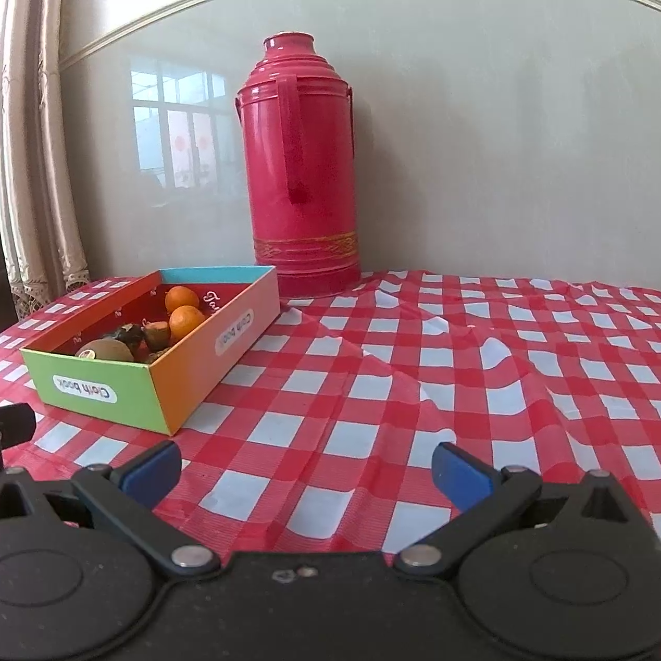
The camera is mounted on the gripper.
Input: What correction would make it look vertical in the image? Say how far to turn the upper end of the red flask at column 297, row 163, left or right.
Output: turn it right by 3 deg
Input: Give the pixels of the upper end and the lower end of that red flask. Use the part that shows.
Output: column 291, row 32 and column 303, row 297
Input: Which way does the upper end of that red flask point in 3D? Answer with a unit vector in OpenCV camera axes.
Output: [-0.01, -0.91, -0.42]
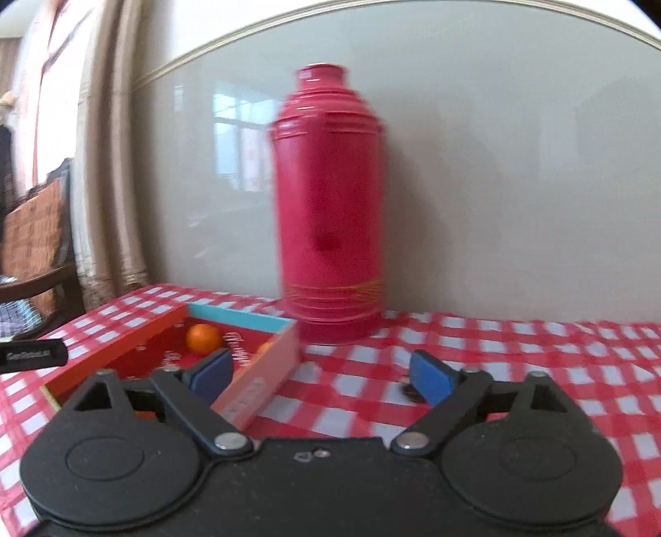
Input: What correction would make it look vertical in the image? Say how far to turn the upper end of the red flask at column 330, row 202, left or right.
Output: turn it right by 2 deg
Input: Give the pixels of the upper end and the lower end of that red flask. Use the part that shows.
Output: column 324, row 63 and column 335, row 344
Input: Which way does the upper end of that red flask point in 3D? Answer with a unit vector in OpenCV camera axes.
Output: [-0.04, -0.96, -0.28]
